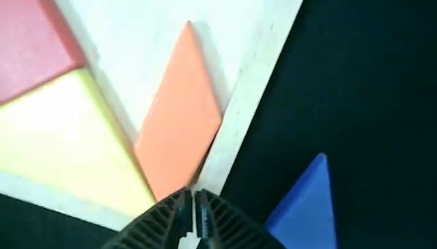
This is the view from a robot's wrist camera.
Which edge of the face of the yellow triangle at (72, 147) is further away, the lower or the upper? the lower edge
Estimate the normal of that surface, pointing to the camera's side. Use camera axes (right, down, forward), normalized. (-0.01, 0.25, -0.97)
